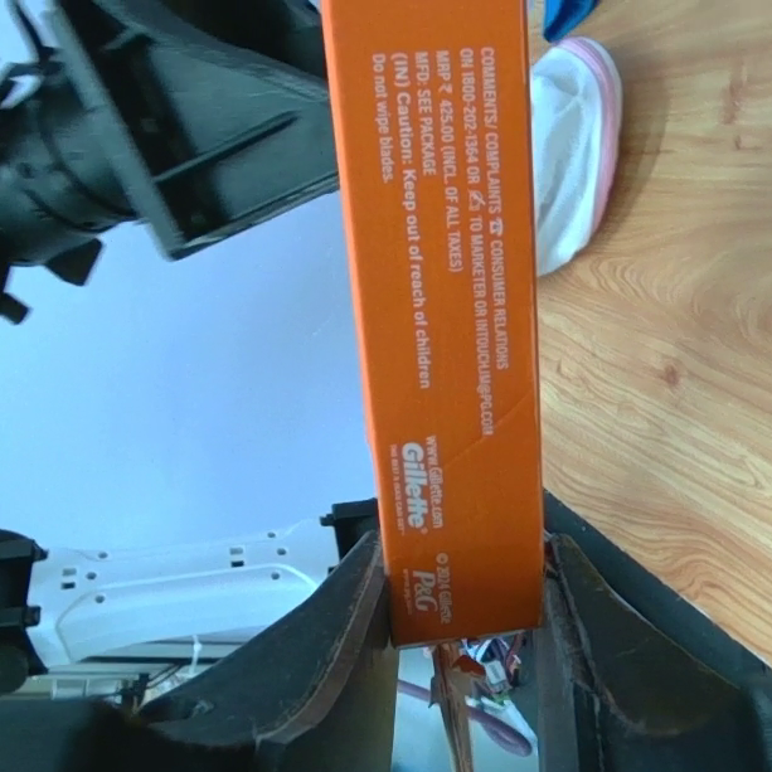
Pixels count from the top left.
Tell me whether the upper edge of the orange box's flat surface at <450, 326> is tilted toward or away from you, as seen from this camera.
toward me
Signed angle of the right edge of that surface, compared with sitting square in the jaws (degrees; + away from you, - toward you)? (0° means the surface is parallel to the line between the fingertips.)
4
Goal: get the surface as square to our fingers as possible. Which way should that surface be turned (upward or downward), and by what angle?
turn it downward by 28 deg
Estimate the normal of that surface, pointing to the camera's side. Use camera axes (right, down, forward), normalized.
[-0.03, 0.31, -0.95]
